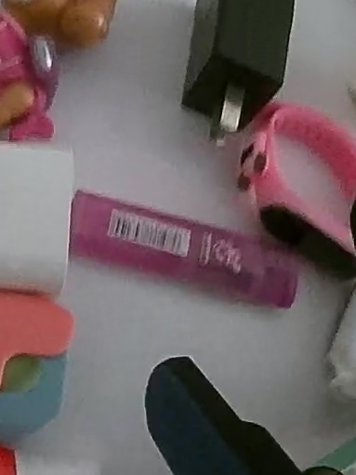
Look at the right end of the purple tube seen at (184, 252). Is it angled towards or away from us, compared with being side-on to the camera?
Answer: Away from us.
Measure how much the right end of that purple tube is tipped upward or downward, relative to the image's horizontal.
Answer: Downward by 16°.
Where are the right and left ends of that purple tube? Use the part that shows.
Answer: (299, 285) and (67, 220)
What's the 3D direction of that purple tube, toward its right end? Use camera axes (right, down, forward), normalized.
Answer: x=0.93, y=0.26, z=0.26
